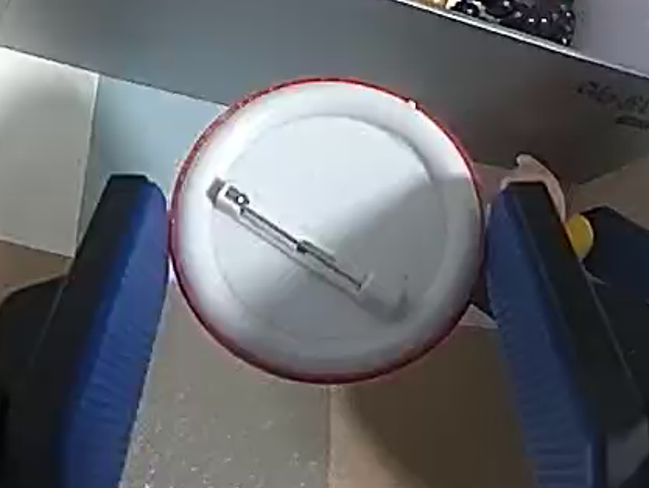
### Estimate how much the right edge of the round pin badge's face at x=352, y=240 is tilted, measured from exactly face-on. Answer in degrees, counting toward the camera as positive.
-6

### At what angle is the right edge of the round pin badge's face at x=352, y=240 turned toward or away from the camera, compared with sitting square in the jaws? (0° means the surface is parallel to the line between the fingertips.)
Away by 3°.

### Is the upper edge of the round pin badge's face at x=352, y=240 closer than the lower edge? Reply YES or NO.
NO

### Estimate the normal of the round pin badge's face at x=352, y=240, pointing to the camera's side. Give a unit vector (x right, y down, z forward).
x=0.07, y=-0.19, z=-0.98

